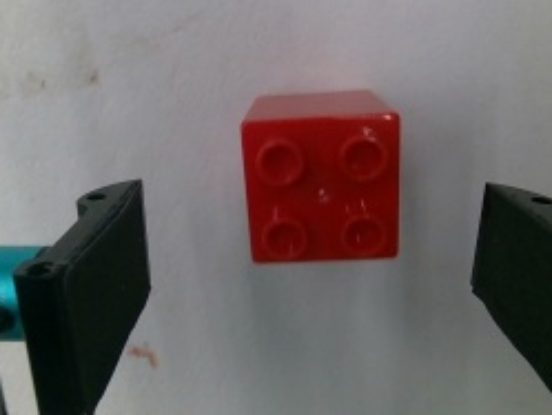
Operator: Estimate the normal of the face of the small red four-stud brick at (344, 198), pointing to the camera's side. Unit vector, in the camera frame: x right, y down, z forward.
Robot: x=-0.03, y=0.32, z=-0.95
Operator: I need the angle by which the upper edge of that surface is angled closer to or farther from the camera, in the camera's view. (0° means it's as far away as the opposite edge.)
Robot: 18 degrees closer
